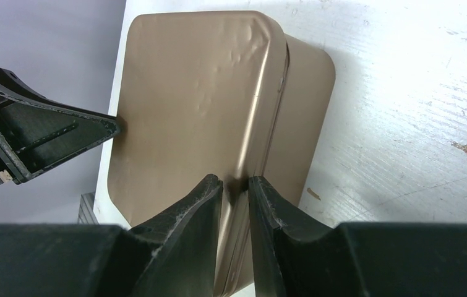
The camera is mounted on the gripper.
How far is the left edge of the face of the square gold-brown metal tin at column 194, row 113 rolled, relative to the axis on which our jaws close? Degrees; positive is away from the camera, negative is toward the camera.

46

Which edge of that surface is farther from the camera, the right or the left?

the left edge

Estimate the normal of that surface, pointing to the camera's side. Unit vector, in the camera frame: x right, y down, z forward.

[-0.73, 0.01, -0.68]

